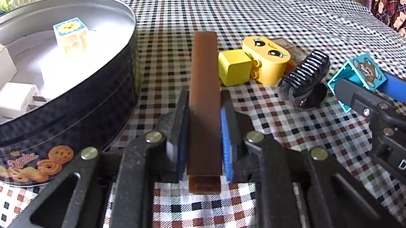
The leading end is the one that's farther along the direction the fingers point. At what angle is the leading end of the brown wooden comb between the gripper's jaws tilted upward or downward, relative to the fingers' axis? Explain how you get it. Ends: upper (205, 31); lower (204, 193)
Axis, lower to upper (right, down, forward): x=0.01, y=-0.94, z=0.34
Fingers: x=-0.01, y=-0.57, z=0.82
Result: Up by 36 degrees.
